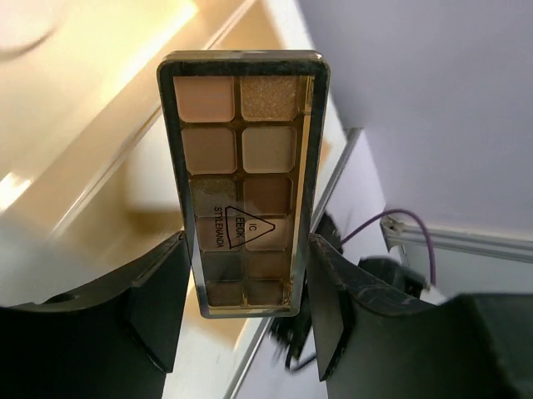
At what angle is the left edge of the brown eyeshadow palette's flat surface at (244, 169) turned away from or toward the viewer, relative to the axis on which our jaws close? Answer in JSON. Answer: {"direction": "toward", "degrees": 1}
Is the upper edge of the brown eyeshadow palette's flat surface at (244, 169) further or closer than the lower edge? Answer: Closer
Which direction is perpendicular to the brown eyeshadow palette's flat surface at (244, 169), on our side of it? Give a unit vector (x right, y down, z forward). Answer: (0.02, 0.57, -0.82)
